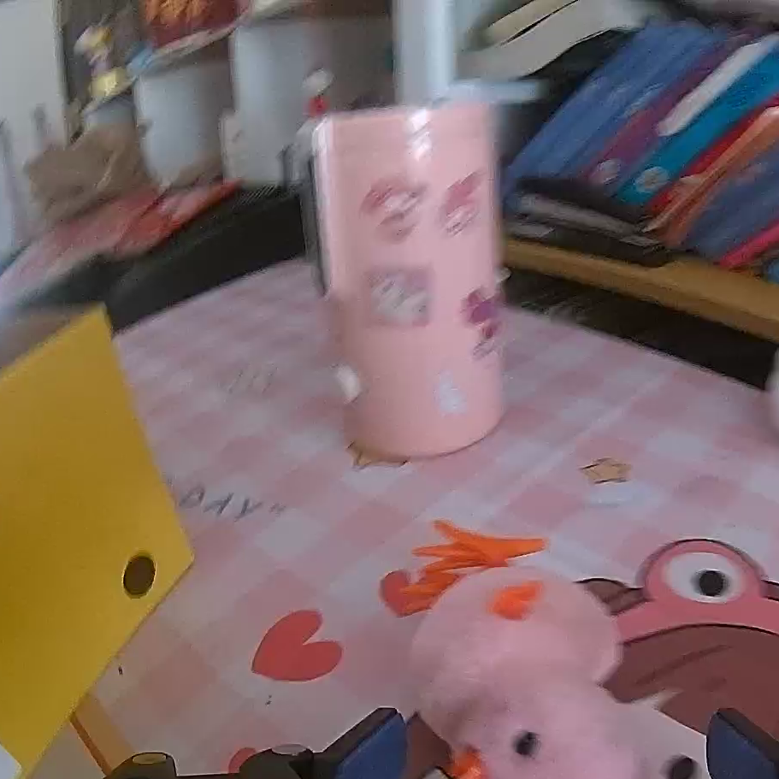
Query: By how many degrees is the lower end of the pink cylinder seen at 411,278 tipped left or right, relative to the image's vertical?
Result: 7° right.
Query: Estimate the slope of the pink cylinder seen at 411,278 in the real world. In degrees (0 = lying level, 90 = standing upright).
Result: 88°.
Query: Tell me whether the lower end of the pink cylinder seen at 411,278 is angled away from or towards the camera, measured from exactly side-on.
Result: Away from the camera.
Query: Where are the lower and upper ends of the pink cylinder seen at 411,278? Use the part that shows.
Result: 435,454 and 394,105
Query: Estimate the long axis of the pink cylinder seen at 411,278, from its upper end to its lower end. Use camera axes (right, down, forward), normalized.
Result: [0.16, 0.89, 0.43]
